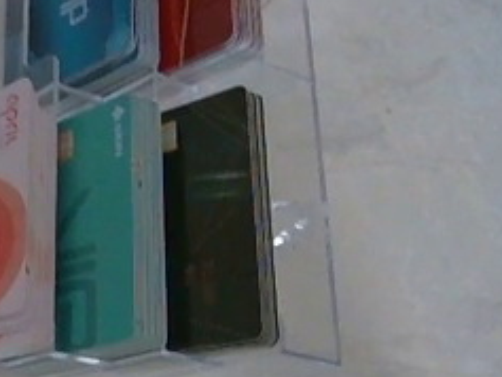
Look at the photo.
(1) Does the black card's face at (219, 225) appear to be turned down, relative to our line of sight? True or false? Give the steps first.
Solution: Normal (right, down, forward): x=-0.34, y=-0.40, z=-0.85
Result: false
